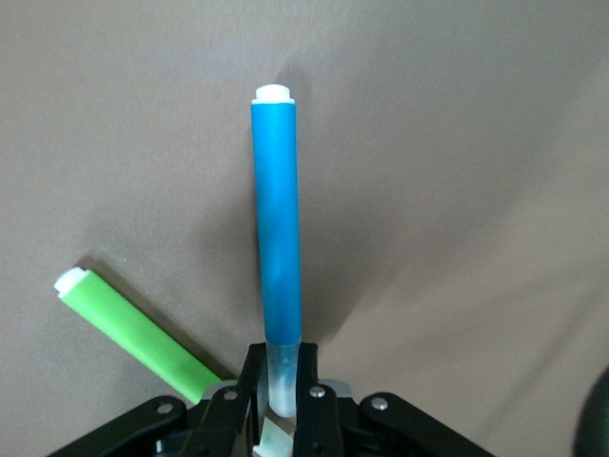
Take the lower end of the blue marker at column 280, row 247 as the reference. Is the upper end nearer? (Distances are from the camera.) Yes.
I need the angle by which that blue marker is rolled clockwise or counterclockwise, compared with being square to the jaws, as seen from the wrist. 0°.
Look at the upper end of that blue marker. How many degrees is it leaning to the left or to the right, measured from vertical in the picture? Left by 2°.
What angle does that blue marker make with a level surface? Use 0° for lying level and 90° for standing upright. 3°.
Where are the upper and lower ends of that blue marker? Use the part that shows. column 273, row 84 and column 286, row 416
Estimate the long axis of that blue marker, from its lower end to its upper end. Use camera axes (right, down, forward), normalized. [-0.02, -0.95, -0.30]
